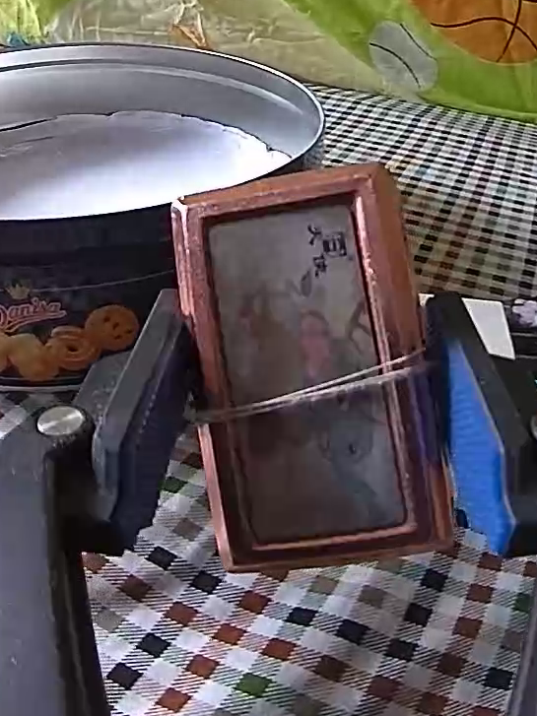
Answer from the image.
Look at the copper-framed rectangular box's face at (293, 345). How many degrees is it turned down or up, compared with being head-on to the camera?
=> up by 2°
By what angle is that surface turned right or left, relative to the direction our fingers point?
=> left by 9°
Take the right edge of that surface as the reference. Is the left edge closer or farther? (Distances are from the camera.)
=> farther
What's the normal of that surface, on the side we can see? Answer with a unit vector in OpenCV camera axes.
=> (-0.19, -0.01, -0.98)
